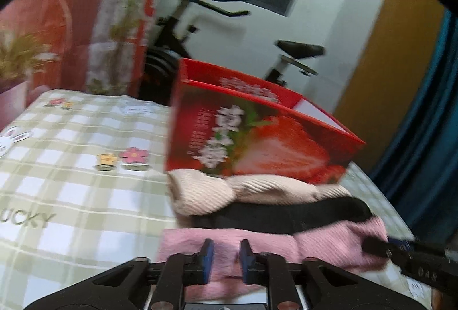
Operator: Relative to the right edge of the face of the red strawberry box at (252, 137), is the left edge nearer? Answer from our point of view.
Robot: Yes
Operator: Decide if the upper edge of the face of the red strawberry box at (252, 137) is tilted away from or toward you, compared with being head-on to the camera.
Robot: Toward
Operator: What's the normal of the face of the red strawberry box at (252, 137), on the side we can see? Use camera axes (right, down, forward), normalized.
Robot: (0.19, 0.53, -0.83)
